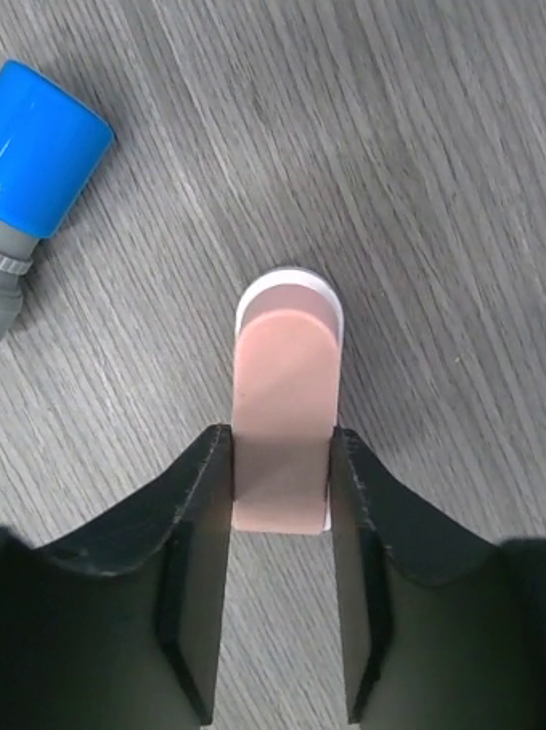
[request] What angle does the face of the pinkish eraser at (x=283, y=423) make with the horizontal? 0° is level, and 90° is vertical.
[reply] 6°.
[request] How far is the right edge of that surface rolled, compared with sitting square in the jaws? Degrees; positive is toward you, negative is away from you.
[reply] -1
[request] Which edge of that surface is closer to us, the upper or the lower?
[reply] The upper edge.
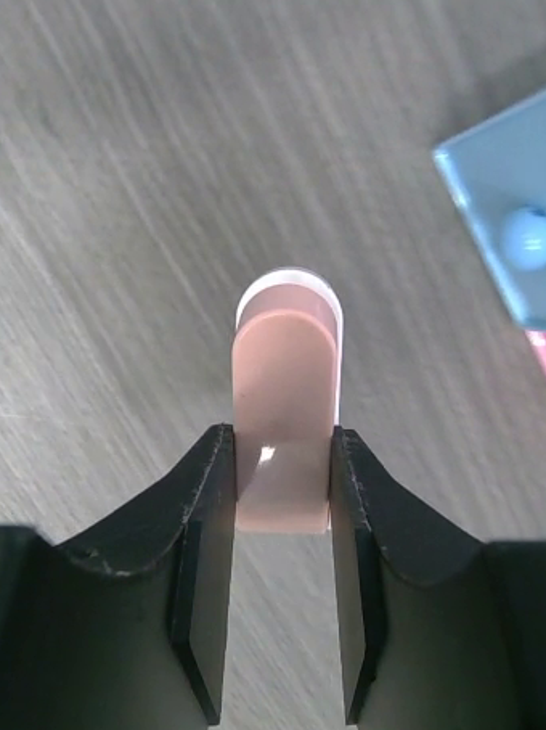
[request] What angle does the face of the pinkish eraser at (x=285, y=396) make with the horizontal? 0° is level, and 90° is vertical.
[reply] 23°.
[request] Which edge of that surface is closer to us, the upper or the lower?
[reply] The upper edge.
